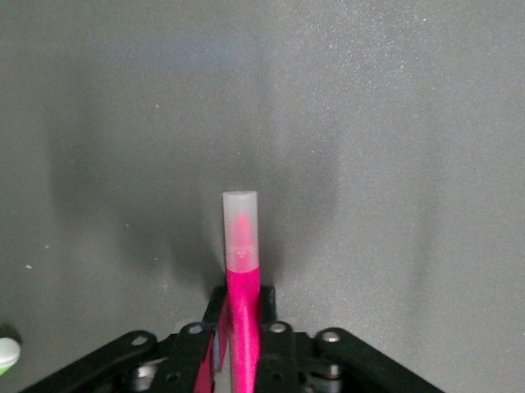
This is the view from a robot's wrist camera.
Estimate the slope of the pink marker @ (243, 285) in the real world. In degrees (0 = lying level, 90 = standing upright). 5°
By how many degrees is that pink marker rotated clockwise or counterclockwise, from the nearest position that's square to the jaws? 1° counterclockwise
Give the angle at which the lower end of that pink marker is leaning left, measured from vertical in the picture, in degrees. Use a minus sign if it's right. -2
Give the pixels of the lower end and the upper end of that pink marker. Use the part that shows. (247, 392) and (239, 191)
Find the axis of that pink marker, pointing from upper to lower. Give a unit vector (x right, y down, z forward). [0.03, 1.00, 0.06]
